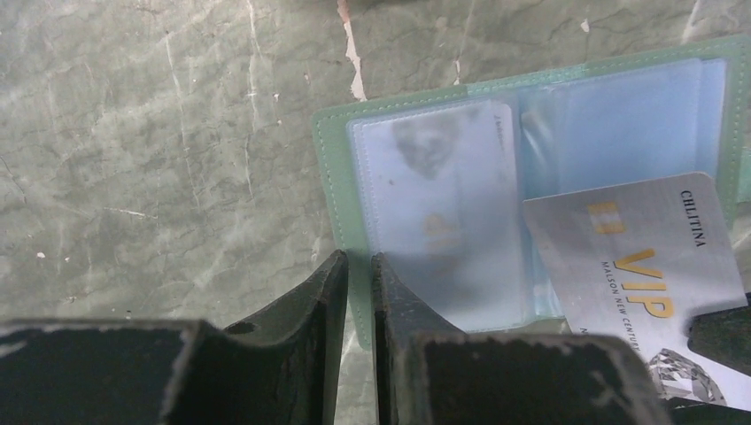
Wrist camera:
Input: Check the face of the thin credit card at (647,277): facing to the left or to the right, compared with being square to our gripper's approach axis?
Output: to the left
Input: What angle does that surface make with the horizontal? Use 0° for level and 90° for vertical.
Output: 41°
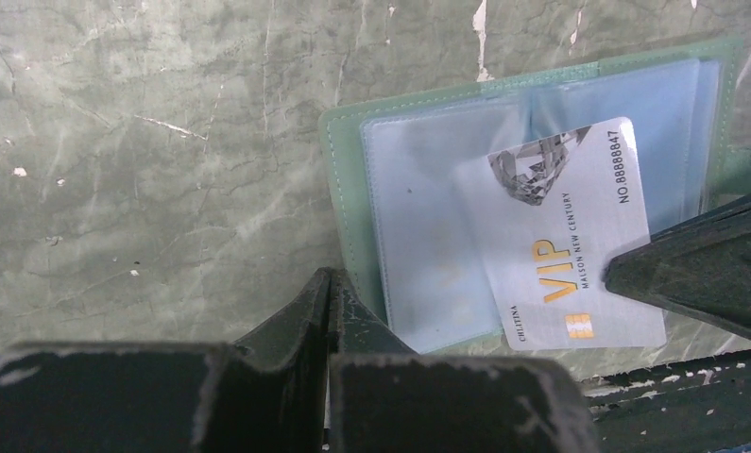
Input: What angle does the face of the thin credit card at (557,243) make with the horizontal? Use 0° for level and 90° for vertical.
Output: 35°
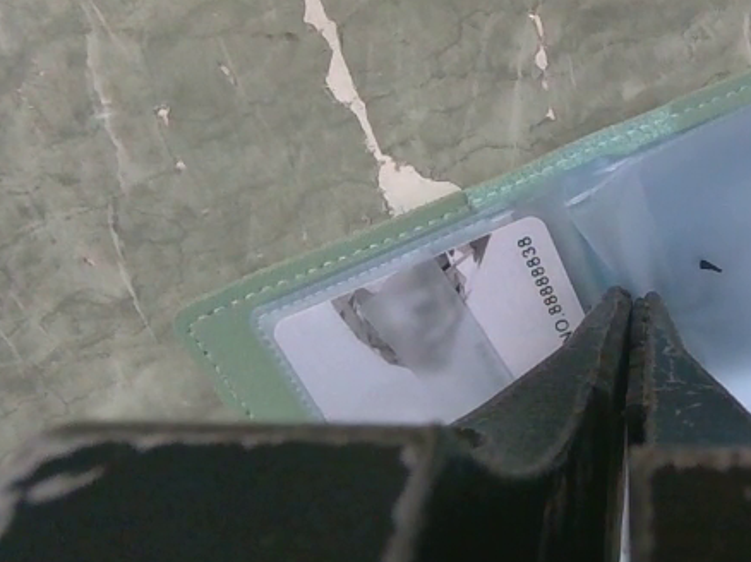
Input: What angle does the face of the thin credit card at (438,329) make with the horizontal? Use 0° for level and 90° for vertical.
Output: 7°
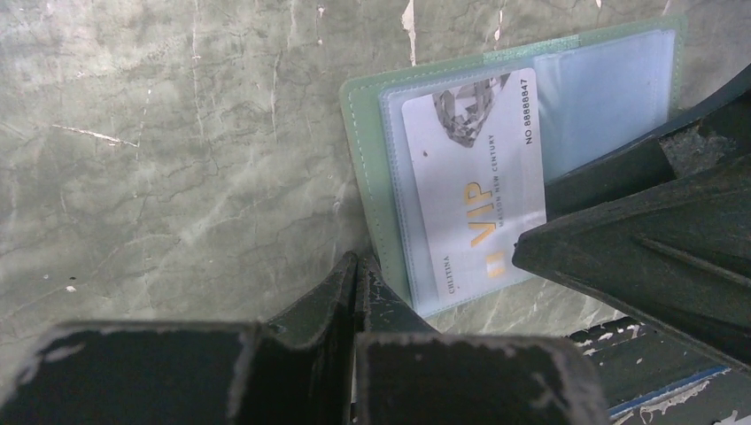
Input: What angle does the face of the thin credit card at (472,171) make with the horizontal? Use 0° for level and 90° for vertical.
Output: 5°
